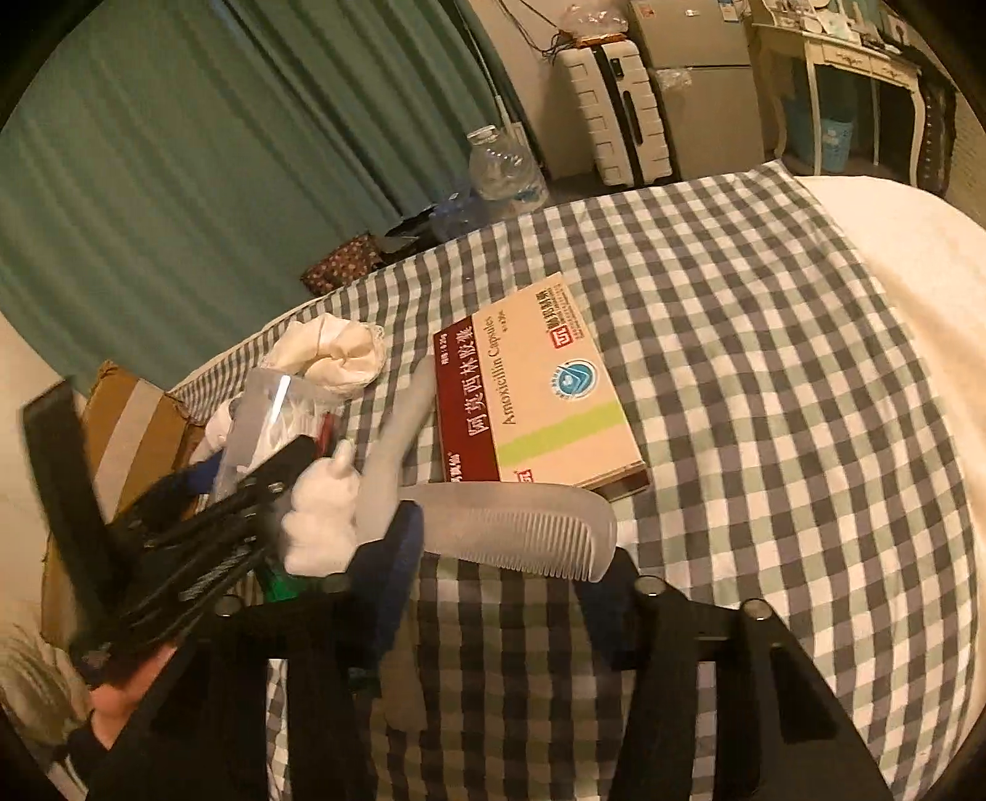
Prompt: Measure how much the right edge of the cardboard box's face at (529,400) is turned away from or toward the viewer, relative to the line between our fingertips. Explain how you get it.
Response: Normal (right, down, forward): x=-0.44, y=-0.48, z=-0.76
Line between the fingertips: x=1.00, y=0.00, z=0.00
Result: toward the viewer by 26 degrees

